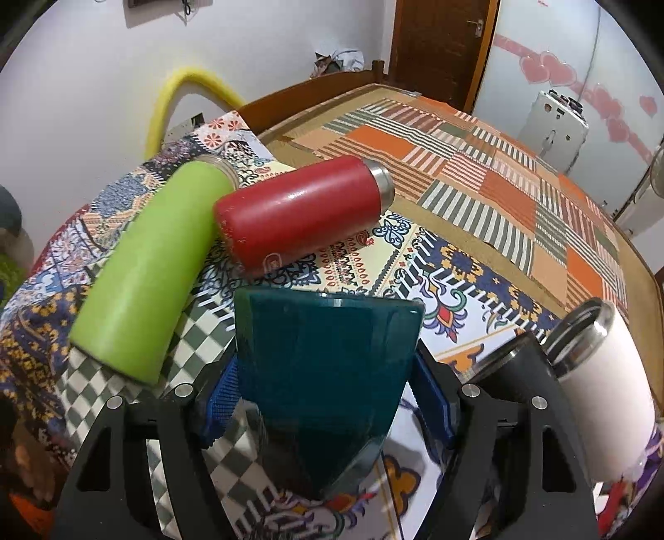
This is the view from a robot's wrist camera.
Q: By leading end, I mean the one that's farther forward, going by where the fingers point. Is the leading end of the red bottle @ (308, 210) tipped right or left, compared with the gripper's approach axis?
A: Right
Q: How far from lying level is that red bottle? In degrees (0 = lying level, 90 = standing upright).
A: 0°
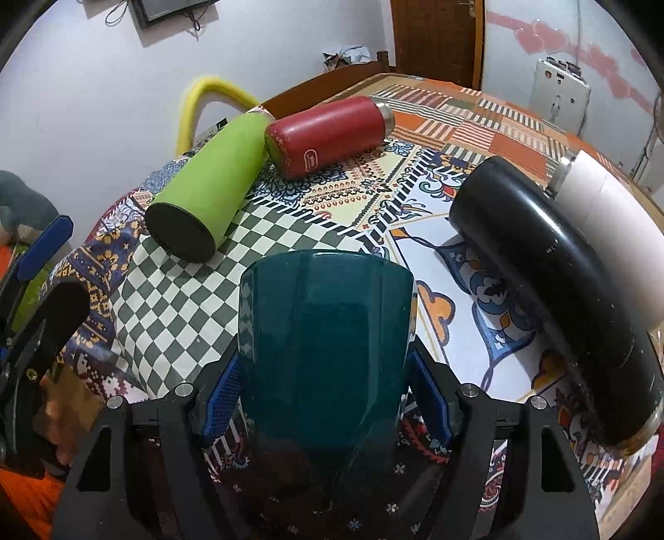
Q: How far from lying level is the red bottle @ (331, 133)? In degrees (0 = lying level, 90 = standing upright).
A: 2°
